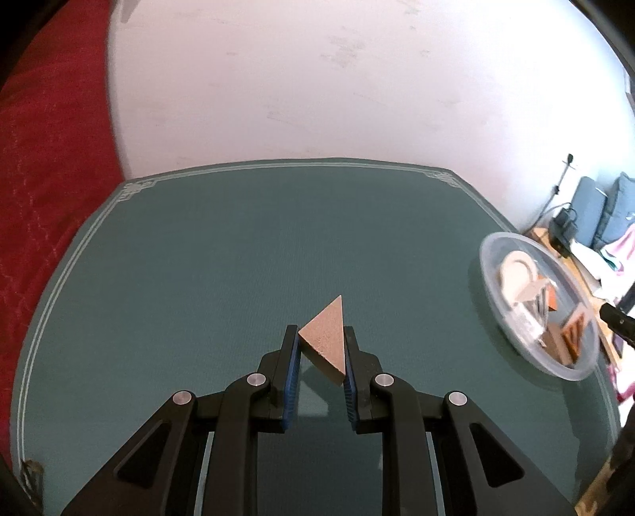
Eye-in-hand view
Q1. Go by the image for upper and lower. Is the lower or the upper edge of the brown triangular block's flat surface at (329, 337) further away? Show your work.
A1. Normal (right, down, forward): x=-0.05, y=-0.70, z=-0.71
Result: The upper edge.

